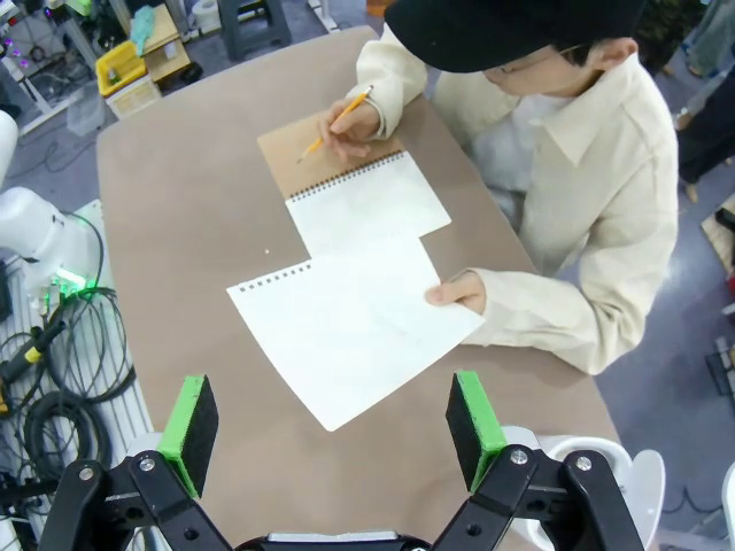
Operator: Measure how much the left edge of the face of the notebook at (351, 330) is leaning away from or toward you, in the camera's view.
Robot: 2° away from me.
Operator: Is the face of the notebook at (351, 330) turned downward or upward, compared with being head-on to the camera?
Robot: Upward.
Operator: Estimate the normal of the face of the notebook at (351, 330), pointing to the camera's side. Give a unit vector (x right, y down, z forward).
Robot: x=-0.01, y=-0.33, z=-0.94
